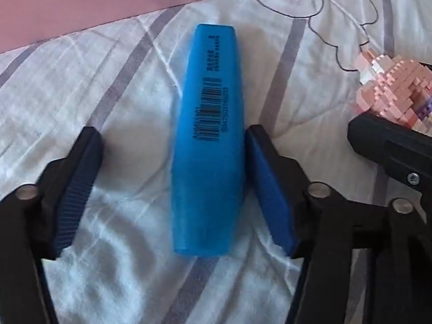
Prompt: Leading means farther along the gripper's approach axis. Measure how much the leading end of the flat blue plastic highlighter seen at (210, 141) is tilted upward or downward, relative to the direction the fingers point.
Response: 36 degrees up.

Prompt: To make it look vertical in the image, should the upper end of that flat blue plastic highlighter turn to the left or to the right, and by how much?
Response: Turn it 3 degrees left.

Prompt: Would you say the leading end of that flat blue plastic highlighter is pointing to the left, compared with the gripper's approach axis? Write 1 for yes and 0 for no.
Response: 0

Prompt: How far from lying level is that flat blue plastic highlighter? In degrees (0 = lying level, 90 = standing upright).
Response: 1 degree.

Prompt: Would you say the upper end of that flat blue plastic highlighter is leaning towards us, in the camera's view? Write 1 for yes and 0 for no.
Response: 0

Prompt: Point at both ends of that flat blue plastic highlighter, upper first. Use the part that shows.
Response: (214, 24) and (202, 257)

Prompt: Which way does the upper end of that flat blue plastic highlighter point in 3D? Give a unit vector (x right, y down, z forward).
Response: x=0.04, y=-0.94, z=0.33

